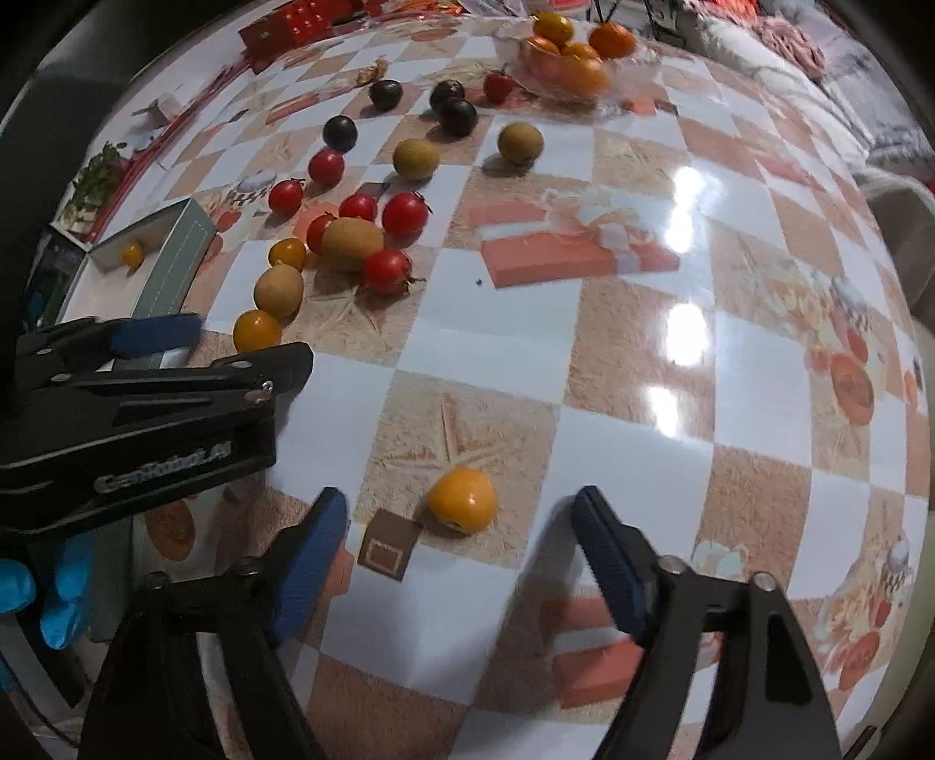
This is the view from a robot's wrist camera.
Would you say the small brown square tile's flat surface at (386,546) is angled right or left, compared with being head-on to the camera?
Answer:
Left
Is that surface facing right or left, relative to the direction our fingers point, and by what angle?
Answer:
9° left
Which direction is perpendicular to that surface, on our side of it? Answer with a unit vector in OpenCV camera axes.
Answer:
(-0.11, -0.30, -0.95)
